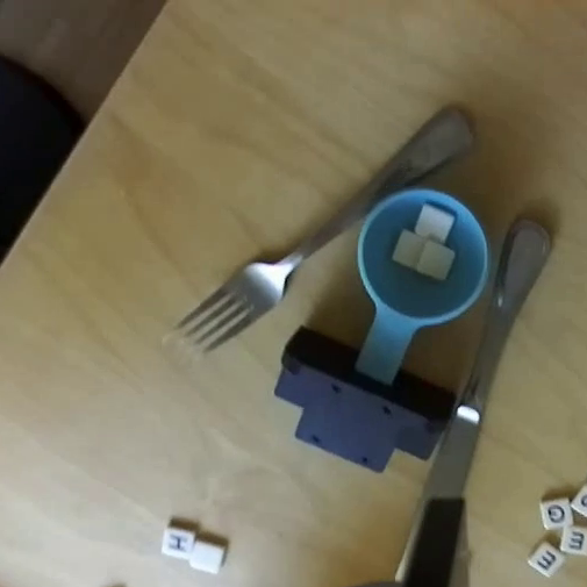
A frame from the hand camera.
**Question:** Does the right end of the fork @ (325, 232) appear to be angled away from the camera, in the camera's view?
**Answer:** no

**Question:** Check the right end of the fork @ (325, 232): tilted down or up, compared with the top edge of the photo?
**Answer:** up

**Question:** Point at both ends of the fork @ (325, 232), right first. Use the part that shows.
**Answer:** (466, 118) and (180, 349)

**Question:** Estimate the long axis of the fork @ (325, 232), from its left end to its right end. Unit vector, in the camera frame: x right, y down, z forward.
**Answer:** x=0.73, y=-0.61, z=-0.31

